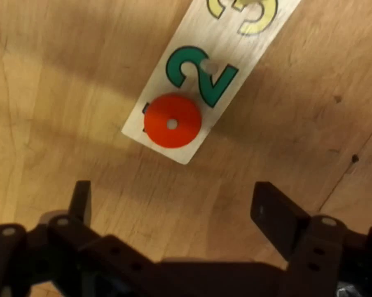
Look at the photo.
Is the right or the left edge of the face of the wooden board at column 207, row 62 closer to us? left
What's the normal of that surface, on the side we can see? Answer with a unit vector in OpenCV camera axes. [0.09, 0.36, -0.93]
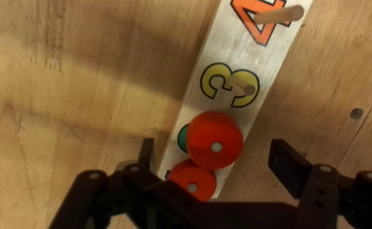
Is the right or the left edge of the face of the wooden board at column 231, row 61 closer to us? left
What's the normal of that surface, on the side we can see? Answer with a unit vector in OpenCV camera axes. [0.09, 0.33, -0.94]
